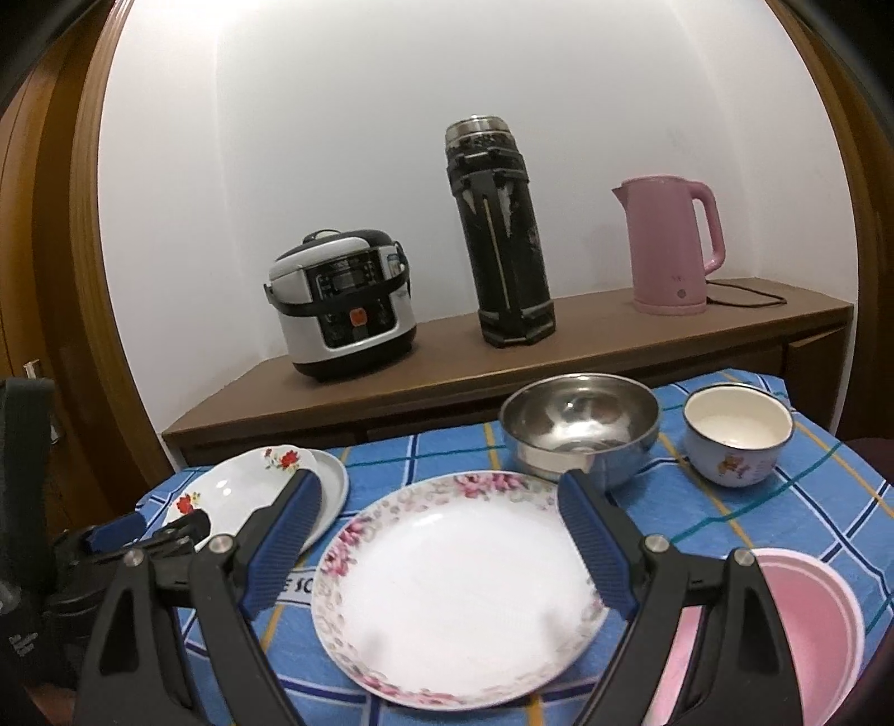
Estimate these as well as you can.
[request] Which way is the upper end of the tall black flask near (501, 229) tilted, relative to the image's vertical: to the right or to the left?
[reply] left
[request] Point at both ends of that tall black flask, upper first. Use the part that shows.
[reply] (468, 117) and (526, 345)
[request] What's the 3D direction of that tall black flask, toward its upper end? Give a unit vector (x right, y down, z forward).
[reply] x=-0.24, y=-0.93, z=-0.28
